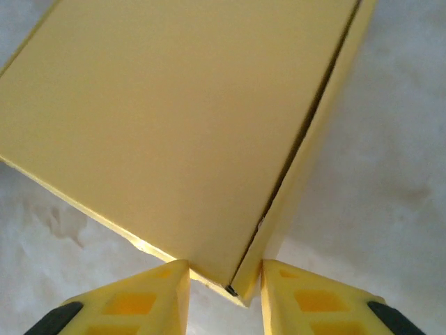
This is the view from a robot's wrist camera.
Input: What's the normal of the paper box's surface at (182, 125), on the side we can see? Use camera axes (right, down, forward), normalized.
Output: [-0.21, -0.34, -0.92]
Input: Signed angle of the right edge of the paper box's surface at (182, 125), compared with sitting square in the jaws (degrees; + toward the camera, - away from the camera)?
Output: 12
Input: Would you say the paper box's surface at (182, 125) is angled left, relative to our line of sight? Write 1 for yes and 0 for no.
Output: 1
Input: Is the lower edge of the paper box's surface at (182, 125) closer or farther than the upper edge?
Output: Closer
